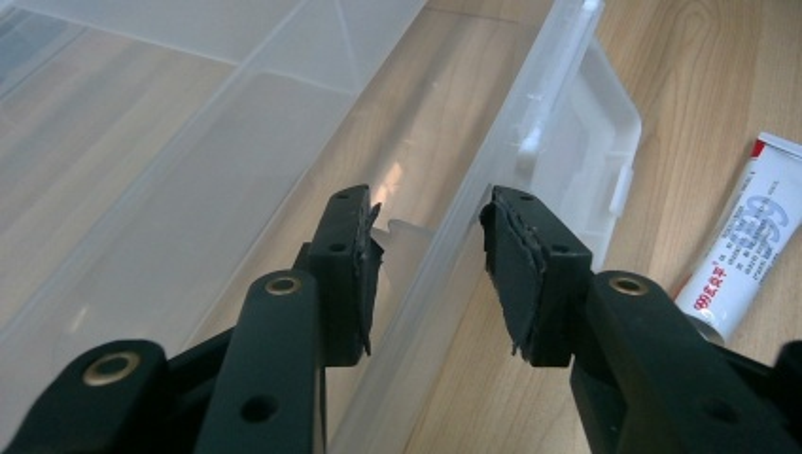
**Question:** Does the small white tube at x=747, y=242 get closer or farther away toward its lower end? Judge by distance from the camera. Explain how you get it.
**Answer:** Ends: lower x=701, y=335; upper x=799, y=137
Axis, upper to lower (right, down, forward): x=-0.66, y=0.65, z=-0.39
Result: closer

